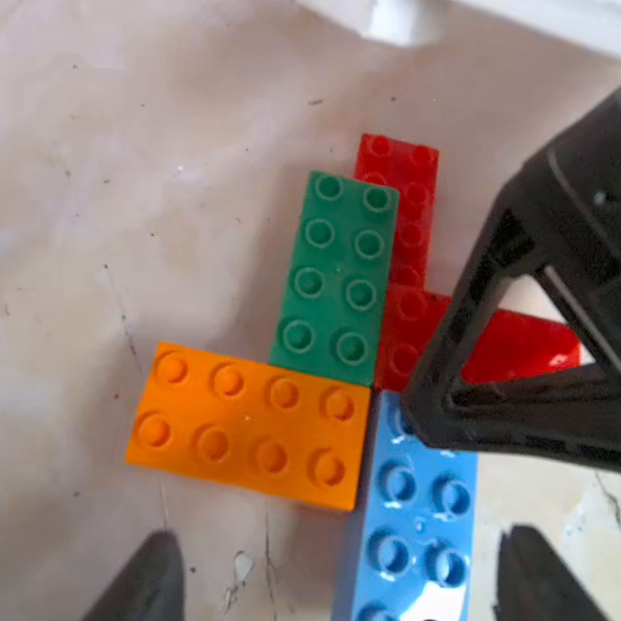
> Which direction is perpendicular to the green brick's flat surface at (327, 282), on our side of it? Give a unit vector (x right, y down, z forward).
(-0.02, -0.31, -0.95)
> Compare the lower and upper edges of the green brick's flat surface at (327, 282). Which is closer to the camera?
lower
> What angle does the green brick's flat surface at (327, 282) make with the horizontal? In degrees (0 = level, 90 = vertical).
3 deg
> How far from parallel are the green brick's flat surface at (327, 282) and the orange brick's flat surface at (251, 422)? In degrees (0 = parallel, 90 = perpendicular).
1 deg
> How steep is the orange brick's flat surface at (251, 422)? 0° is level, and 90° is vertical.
2 deg
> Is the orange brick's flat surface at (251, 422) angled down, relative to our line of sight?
no
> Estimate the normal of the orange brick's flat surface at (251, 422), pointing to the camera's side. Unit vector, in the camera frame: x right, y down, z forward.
(-0.01, -0.32, -0.95)
